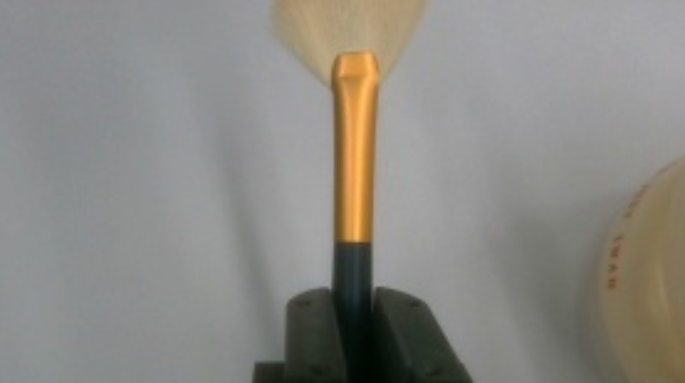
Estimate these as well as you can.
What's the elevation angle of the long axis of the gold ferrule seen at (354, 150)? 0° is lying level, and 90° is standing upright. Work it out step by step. Ends: upper (354, 52); lower (354, 241)
Axis, lower to upper (right, down, forward): (-0.01, -1.00, 0.08)
Up: (0.07, -0.40, -0.91)
Result: 19°
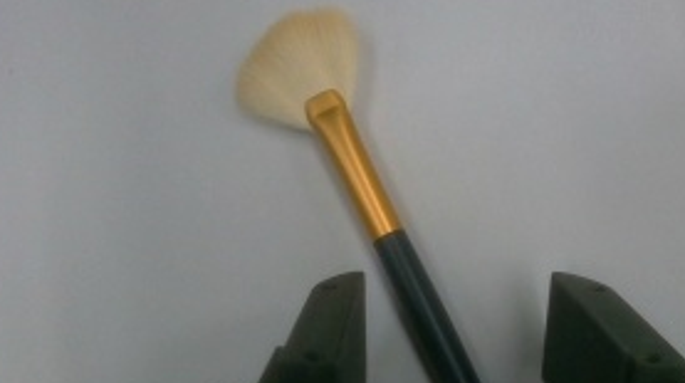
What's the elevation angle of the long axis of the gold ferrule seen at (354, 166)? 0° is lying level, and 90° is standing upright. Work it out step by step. Ends: upper (319, 94); lower (387, 234)
Axis, lower to upper (right, down, forward): (-0.40, -0.85, 0.35)
Up: (-0.09, -0.31, -0.95)
Result: 2°
